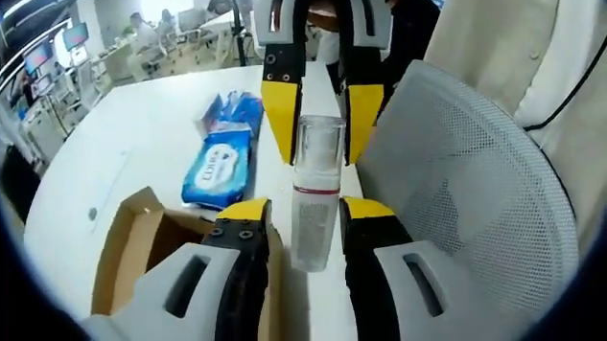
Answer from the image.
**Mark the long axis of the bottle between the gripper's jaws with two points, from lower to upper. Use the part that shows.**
(308, 271) and (322, 116)

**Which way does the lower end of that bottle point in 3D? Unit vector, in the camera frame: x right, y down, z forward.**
x=-0.06, y=0.93, z=0.36

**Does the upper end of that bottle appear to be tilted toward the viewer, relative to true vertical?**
no

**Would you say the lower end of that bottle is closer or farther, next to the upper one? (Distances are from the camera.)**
farther

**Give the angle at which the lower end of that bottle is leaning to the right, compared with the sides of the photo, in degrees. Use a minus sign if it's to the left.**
-5

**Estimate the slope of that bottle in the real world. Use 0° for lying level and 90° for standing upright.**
57 degrees

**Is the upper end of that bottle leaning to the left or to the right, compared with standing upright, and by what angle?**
5 degrees right

